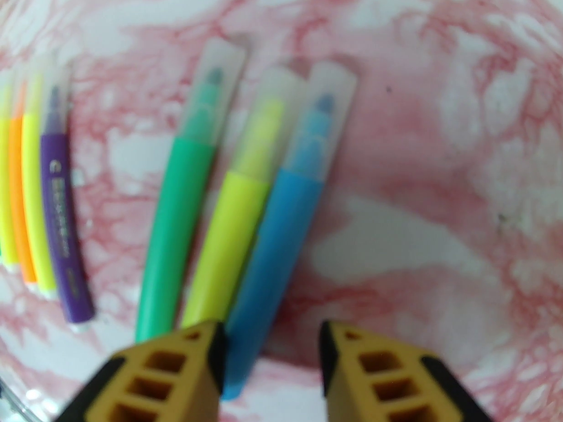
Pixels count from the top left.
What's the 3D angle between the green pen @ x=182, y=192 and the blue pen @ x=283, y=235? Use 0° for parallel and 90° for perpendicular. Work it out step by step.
Ends: lower x=154, y=346; upper x=228, y=41
Axis, upper to lower (right, down, forward): x=-0.25, y=0.97, z=0.04
Other ends: upper x=339, y=64; lower x=221, y=399
Other axis, lower to upper: x=0.32, y=-0.94, z=-0.09
Result: 5°
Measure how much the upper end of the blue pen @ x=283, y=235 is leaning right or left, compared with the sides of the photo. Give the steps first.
Ends: upper x=339, y=64; lower x=221, y=399
Result: right by 19°
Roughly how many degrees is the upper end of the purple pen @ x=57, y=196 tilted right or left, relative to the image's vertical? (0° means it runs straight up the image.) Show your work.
Ends: upper x=58, y=67; lower x=83, y=323
Result: left by 6°
